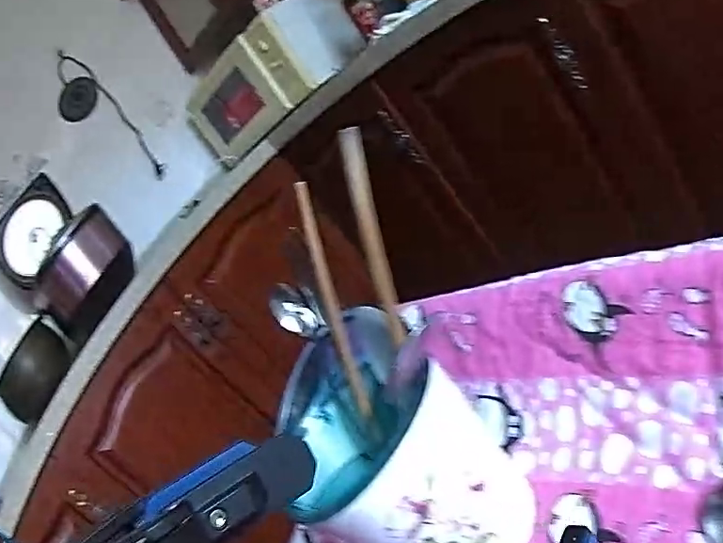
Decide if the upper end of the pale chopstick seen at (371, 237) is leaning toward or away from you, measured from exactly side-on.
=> Toward
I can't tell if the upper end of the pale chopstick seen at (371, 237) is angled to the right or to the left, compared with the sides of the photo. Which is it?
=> Left
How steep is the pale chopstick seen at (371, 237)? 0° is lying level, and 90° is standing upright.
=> 65 deg
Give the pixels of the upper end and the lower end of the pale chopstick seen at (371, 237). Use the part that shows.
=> (347, 127) and (402, 346)
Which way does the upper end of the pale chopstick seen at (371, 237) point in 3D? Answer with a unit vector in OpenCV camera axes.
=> (-0.29, -0.92, -0.24)
